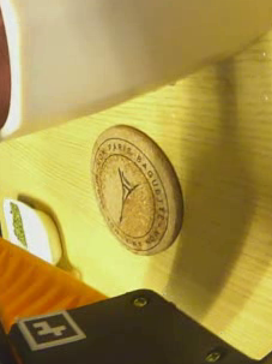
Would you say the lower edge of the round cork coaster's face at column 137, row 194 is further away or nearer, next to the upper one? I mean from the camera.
Further away
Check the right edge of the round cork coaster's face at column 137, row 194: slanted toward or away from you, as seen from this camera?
Toward
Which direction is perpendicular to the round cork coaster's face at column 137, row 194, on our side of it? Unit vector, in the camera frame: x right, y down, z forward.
x=-0.80, y=0.32, z=-0.50
